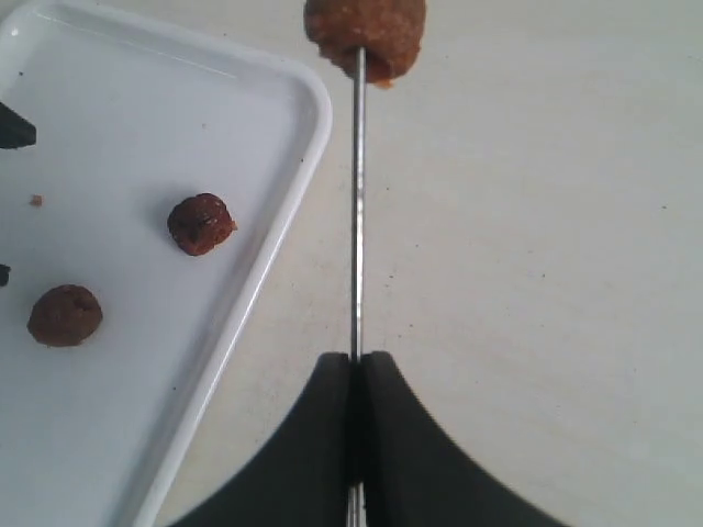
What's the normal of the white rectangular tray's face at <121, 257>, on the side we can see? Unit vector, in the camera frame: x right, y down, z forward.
(-0.18, -0.21, -0.96)
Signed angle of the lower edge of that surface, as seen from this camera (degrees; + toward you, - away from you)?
15
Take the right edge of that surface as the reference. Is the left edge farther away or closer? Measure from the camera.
farther away
